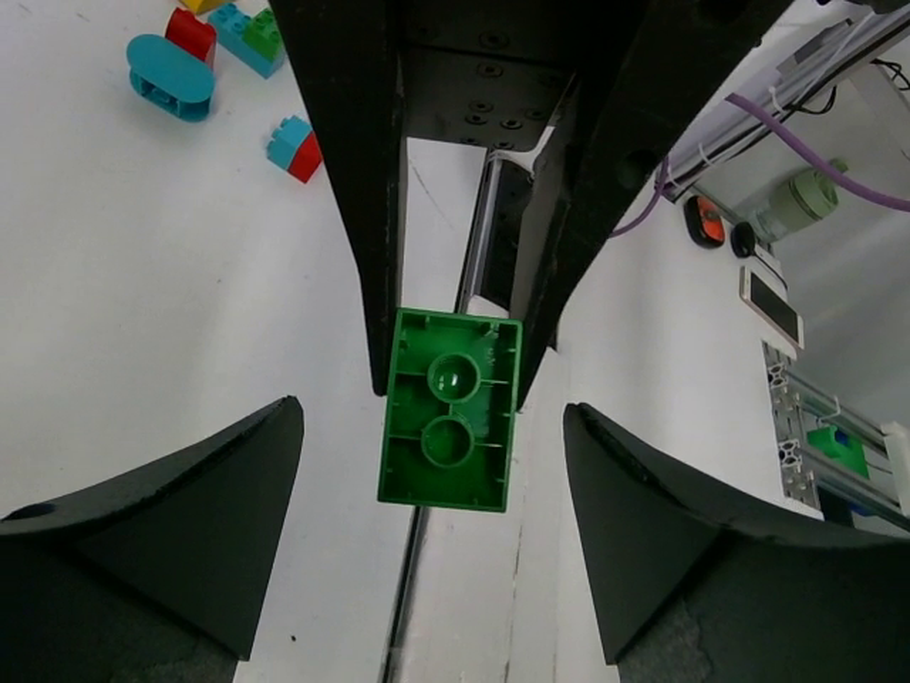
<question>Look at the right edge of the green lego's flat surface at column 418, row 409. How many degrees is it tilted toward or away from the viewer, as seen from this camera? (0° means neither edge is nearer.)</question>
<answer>4° away.</answer>
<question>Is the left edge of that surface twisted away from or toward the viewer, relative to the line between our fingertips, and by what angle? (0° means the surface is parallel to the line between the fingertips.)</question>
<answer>8° toward.</answer>
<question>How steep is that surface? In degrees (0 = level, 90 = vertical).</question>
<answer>29°.</answer>
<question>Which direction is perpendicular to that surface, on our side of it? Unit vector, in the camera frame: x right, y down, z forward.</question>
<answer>x=0.14, y=-0.14, z=-0.98</answer>
